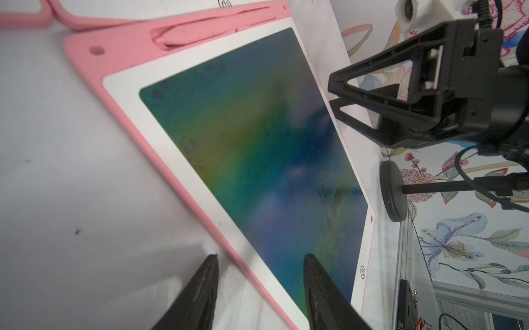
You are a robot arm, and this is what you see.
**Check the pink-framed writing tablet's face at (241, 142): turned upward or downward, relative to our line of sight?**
upward

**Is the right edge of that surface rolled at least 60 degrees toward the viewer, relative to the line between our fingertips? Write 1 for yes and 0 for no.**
0

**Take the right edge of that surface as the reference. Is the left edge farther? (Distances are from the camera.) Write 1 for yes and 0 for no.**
0

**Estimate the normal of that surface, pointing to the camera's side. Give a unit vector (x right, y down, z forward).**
(0.70, -0.16, -0.69)

